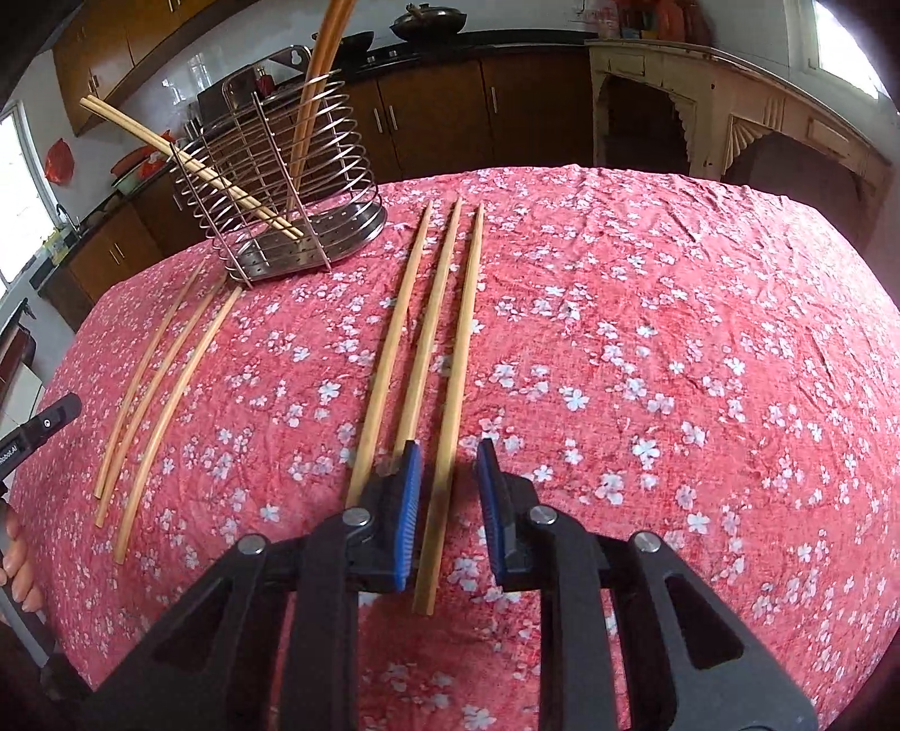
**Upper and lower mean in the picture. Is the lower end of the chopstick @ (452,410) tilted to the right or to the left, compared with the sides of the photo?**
left

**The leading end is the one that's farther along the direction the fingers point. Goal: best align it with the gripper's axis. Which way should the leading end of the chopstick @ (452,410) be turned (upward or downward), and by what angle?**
turn it down by 39°

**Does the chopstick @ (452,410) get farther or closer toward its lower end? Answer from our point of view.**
closer

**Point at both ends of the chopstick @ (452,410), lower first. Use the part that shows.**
(422,614) and (481,204)

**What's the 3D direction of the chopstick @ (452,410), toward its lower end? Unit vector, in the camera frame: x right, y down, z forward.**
[-0.13, 0.80, -0.58]

